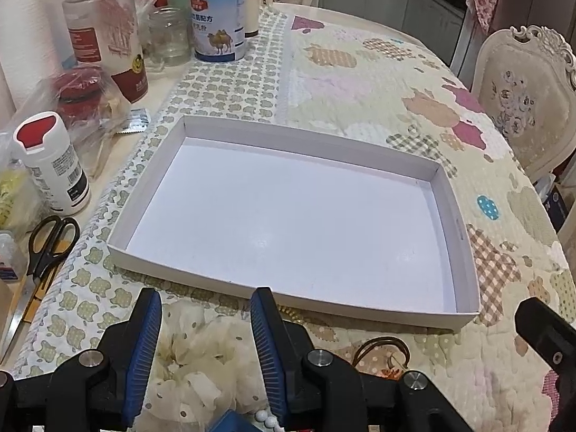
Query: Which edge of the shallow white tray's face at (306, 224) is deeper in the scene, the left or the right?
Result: The right edge.
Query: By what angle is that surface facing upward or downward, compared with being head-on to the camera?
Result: Upward by 38 deg.
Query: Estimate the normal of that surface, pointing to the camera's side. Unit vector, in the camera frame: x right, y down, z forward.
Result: x=0.15, y=-0.63, z=-0.76
